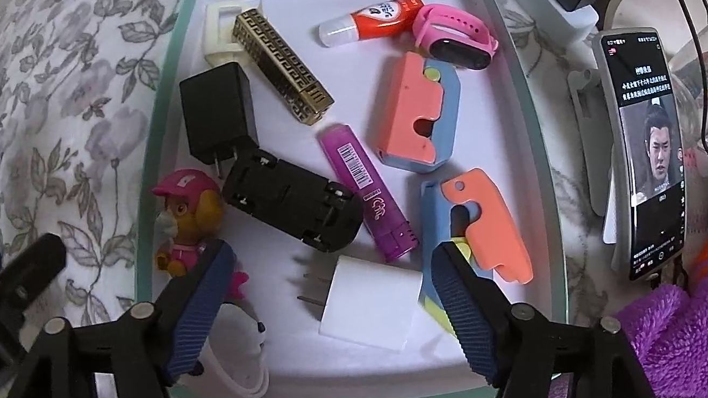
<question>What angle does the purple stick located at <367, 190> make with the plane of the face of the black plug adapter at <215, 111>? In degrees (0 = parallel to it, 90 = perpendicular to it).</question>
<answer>7 degrees</answer>
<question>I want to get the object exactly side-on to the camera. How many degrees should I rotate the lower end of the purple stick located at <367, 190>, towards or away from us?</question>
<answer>turn it 13 degrees away from us</answer>
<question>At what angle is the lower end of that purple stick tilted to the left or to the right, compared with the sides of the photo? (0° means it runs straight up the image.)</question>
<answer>29 degrees right</answer>
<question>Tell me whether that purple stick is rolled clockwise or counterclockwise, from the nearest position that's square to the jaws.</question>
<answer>CCW</answer>
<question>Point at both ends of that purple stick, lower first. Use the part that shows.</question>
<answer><403, 256> and <330, 125></answer>
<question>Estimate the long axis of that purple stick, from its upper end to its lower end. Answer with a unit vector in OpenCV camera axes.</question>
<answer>x=0.47, y=0.86, z=-0.21</answer>
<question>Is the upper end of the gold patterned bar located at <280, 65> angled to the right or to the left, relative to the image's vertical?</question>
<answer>left</answer>
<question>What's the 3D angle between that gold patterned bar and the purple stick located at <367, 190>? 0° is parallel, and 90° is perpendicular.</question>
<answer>23 degrees</answer>
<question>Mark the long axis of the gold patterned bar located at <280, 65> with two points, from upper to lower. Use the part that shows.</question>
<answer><239, 14> and <322, 117></answer>
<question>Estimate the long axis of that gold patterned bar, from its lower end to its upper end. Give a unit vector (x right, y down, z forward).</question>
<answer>x=-0.61, y=-0.78, z=-0.15</answer>
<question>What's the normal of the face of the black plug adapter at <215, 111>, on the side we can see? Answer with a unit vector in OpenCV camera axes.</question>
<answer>x=0.00, y=-0.09, z=-1.00</answer>
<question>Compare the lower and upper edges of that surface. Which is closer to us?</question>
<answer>lower</answer>
